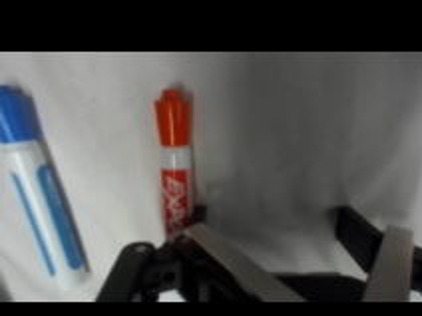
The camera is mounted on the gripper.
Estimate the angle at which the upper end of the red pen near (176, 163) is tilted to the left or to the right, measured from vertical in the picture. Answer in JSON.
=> {"direction": "left", "degrees": 3}
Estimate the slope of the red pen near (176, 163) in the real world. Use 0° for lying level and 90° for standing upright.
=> 0°
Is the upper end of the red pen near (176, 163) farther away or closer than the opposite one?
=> closer
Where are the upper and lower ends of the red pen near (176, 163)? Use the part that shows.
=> (172, 90) and (180, 234)
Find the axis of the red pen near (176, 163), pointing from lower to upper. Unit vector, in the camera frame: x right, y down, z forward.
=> [-0.01, -0.98, -0.19]
